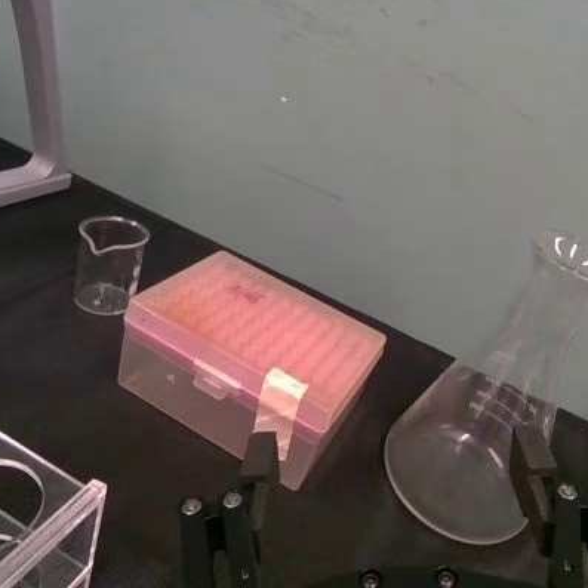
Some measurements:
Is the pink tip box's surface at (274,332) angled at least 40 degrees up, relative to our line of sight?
yes
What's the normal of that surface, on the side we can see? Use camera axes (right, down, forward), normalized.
(0.27, -0.80, -0.54)
